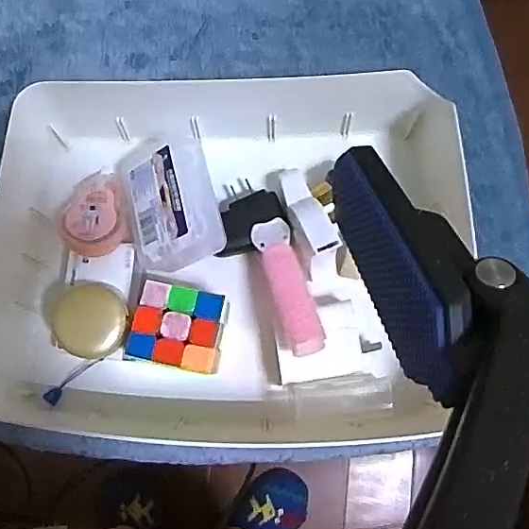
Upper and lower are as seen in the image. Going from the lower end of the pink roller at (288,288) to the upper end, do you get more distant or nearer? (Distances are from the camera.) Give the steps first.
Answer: Ends: upper (266,220); lower (310,355)
Axis, lower to upper (right, down, forward): [-0.25, -0.79, 0.56]
Result: More distant
